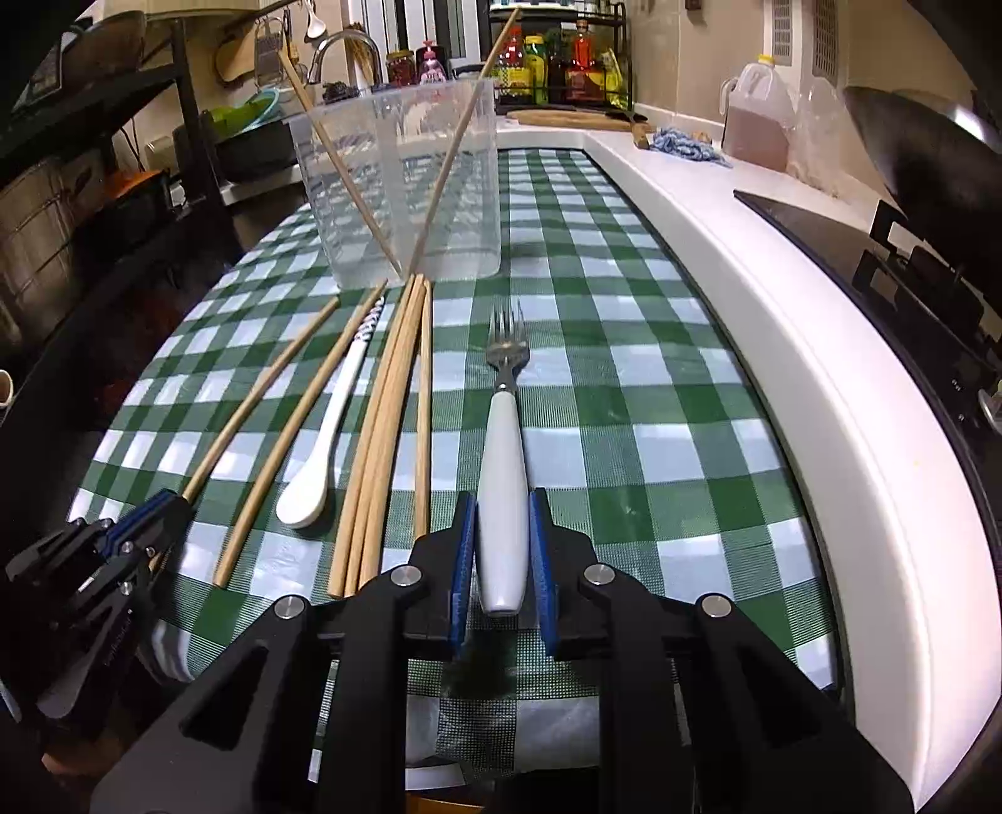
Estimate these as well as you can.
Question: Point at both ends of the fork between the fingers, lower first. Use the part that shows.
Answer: column 502, row 615 and column 508, row 303

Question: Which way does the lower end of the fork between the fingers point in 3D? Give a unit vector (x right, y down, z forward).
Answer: [-0.02, 0.58, -0.81]

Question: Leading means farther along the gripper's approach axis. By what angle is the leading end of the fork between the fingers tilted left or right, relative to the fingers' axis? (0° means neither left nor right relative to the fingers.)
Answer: 1° right

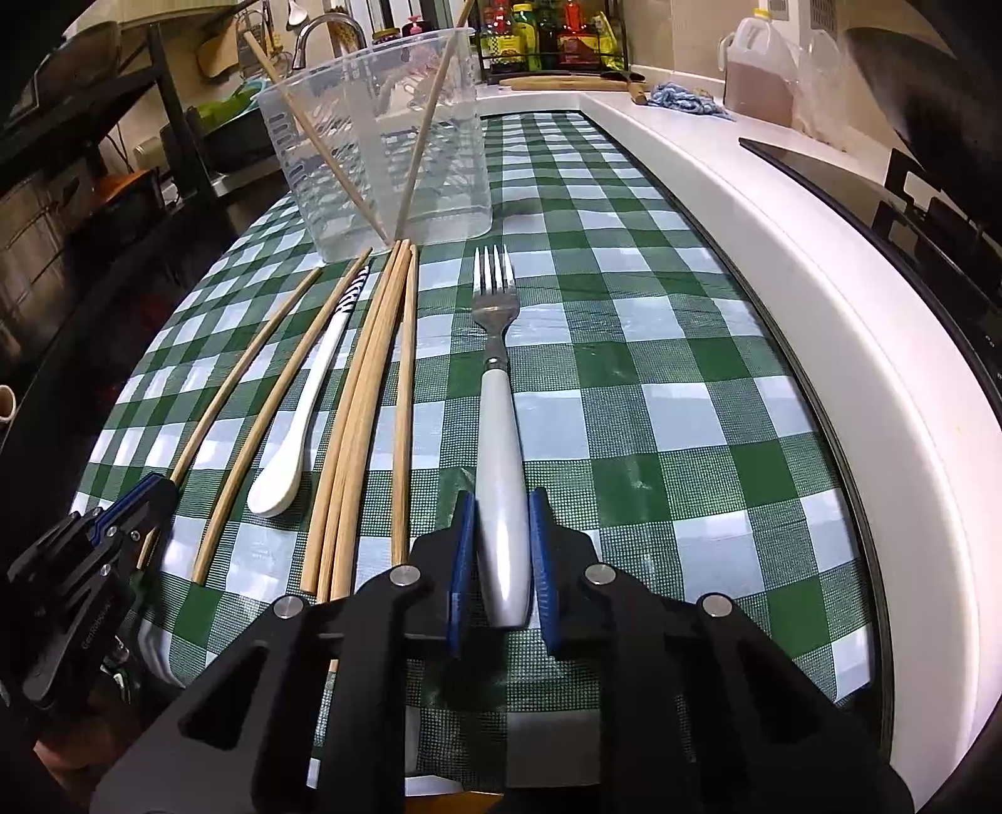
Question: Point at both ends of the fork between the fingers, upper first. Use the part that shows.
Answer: column 487, row 246 and column 510, row 627

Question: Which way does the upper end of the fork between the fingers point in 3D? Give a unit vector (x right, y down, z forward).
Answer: [-0.05, -0.76, 0.65]

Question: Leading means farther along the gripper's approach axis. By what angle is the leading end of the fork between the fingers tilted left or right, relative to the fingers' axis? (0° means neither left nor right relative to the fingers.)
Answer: 4° left

